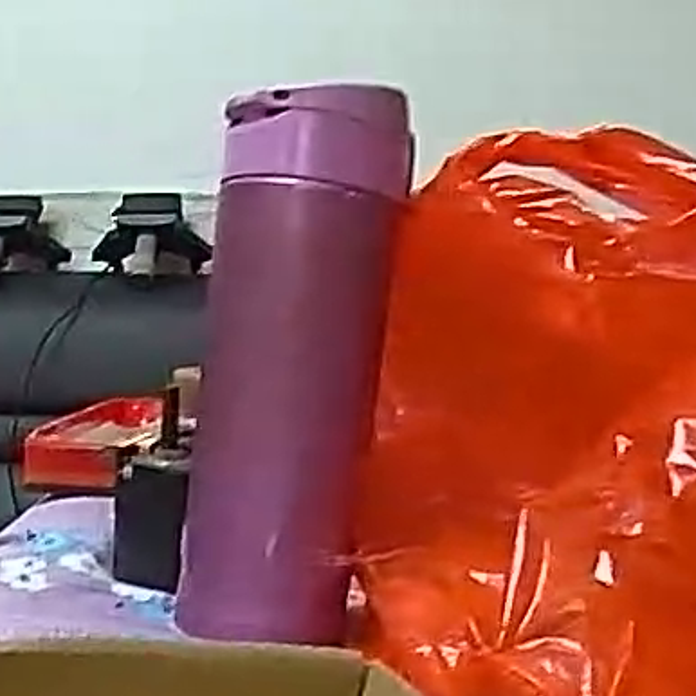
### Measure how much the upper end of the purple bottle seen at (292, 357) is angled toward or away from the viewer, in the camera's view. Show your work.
Ends: upper (328, 76); lower (250, 646)
Axis, lower to upper (right, down, forward): (0.16, -0.98, 0.09)
Result: away by 4°

